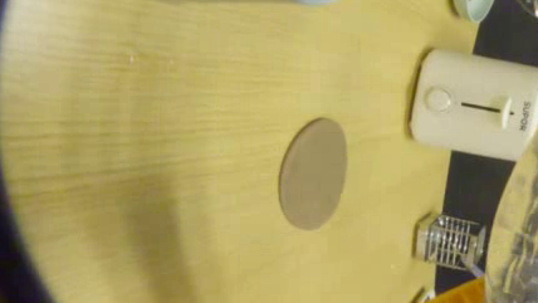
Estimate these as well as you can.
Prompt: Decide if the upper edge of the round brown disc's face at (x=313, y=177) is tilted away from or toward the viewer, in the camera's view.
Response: toward

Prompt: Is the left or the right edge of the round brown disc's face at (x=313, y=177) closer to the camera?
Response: the left edge

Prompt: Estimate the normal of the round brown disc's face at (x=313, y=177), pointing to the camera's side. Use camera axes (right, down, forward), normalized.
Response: (0.72, 0.26, -0.64)

